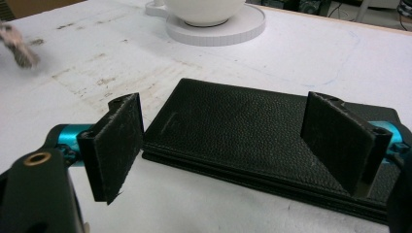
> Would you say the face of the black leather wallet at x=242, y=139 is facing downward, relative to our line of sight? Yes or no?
no
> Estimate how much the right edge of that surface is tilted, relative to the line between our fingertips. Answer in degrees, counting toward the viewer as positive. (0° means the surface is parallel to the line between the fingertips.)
5
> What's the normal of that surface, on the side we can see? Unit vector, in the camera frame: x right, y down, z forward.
[-0.07, -0.69, -0.72]
